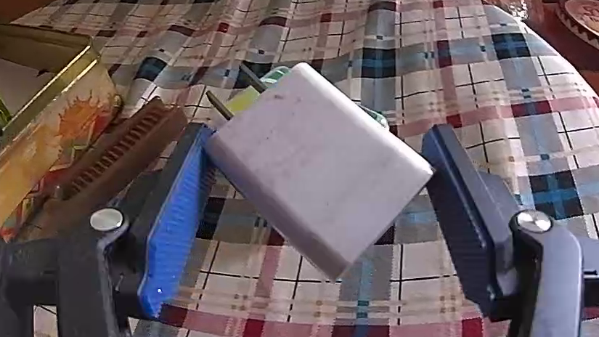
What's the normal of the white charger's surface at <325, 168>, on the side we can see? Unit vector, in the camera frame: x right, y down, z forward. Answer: (-0.06, -0.30, -0.95)
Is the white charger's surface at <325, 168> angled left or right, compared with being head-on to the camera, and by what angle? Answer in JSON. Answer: {"direction": "left", "degrees": 1}
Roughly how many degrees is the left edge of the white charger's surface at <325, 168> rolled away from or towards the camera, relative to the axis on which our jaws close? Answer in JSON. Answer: {"direction": "away", "degrees": 2}
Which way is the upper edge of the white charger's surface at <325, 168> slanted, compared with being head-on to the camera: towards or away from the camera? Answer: Away
